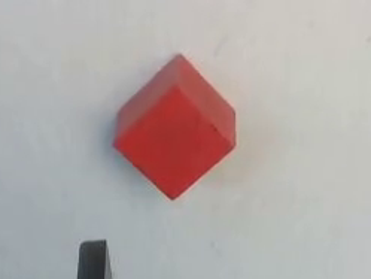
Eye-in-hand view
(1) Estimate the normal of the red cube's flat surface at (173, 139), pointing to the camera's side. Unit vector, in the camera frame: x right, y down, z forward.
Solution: (-0.06, 0.41, -0.91)
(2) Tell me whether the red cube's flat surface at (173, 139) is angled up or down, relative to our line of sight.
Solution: down
